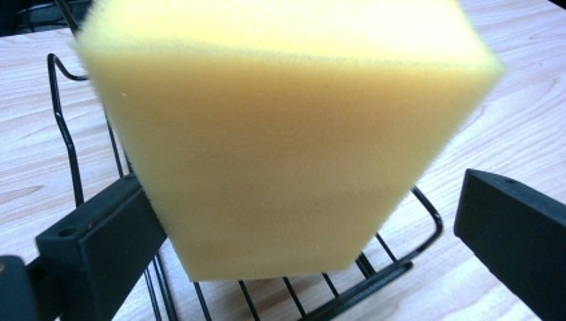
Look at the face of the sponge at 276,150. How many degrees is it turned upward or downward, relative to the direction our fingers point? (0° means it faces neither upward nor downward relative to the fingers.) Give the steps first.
Normal (right, down, forward): [0.09, 0.78, -0.62]
Fingers: [0.00, -0.30, 0.95]
Result: downward by 34 deg

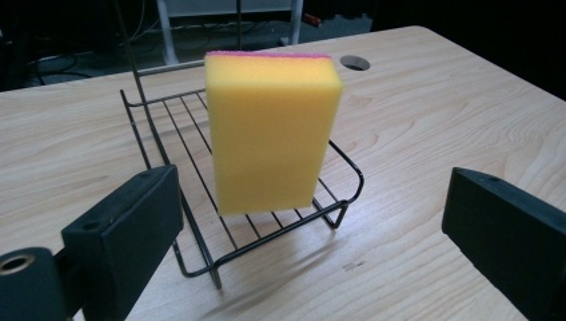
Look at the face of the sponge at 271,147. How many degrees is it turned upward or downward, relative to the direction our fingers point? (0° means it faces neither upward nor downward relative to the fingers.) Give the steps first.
Normal (right, down, forward): [0.18, 0.70, -0.69]
Fingers: [0.00, -0.30, 0.95]
Result: downward by 28 deg

